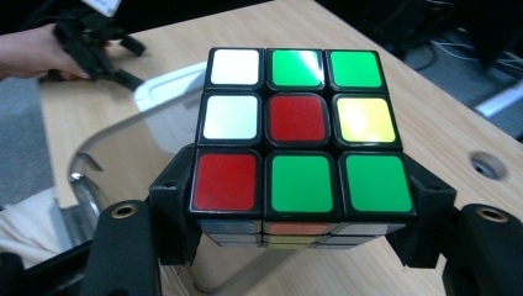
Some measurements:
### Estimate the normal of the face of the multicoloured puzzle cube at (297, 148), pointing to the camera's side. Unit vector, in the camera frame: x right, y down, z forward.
[0.00, -0.47, -0.88]

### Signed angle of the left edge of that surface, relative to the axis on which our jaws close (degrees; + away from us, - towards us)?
1

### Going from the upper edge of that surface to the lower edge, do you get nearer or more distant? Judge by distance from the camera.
Nearer.

